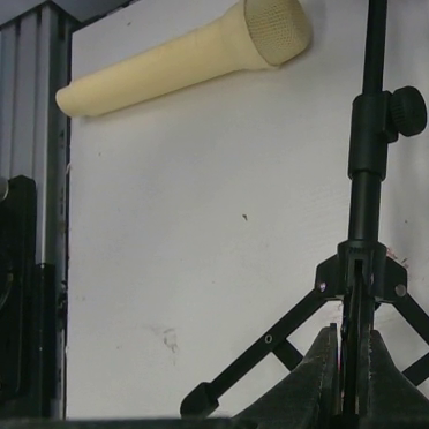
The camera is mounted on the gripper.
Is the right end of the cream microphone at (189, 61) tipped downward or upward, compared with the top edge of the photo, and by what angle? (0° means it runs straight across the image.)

18° upward

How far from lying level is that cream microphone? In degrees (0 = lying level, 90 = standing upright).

4°

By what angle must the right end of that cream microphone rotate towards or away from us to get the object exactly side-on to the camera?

turn it 40° away from us

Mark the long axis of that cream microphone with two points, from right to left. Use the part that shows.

(309, 22) and (58, 104)

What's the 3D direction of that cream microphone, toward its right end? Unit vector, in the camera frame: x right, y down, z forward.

x=0.75, y=-0.14, z=-0.64

